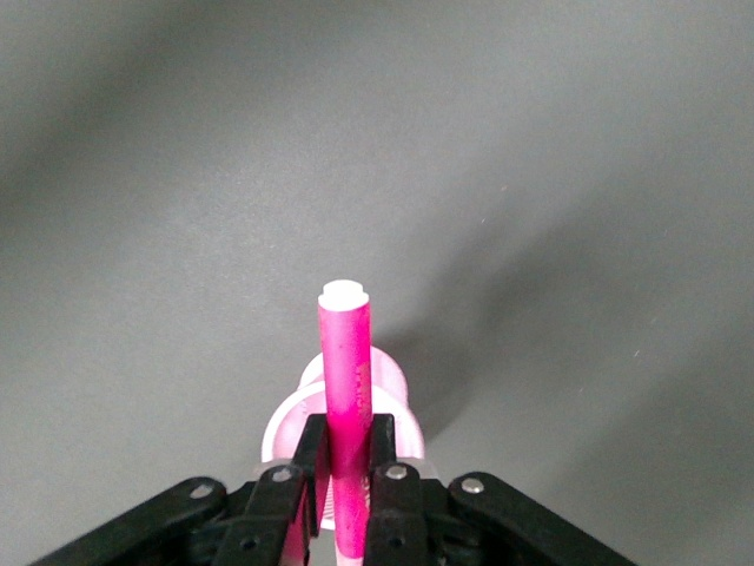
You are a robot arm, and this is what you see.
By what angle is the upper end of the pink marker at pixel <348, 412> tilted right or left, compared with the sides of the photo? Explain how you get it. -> Ends: upper <344, 280>; lower <352, 565>
Result: 2° left
